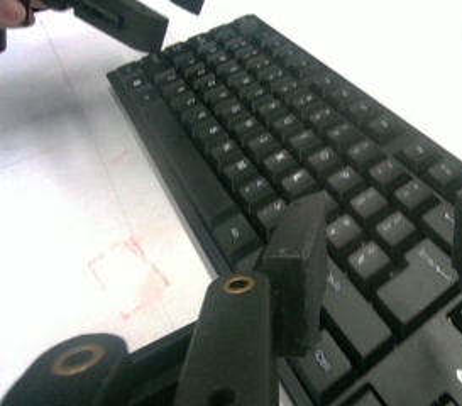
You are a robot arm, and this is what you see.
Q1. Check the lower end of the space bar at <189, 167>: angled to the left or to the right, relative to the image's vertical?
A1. right

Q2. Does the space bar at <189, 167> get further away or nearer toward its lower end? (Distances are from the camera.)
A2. nearer

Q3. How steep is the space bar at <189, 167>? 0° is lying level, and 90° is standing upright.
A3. 1 degree

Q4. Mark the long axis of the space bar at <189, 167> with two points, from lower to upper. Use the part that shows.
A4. <225, 221> and <149, 107>

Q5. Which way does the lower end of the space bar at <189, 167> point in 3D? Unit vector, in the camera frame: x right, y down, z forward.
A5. x=0.40, y=0.59, z=-0.70

